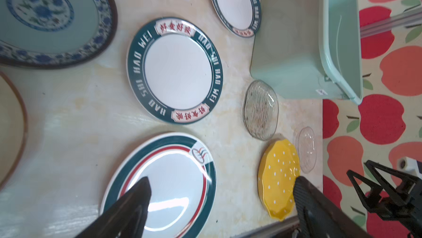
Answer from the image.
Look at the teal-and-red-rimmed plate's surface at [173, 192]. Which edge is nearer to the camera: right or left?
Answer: The left edge
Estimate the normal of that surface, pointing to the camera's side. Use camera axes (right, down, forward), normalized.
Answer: (0.57, 0.01, -0.82)
